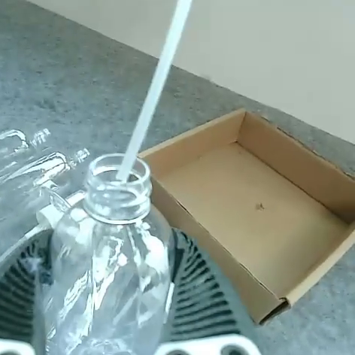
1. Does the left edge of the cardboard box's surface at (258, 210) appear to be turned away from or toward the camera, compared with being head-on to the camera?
Toward
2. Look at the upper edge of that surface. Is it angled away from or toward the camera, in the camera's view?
Away
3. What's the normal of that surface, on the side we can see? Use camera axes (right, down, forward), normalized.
[0.23, -0.68, -0.69]
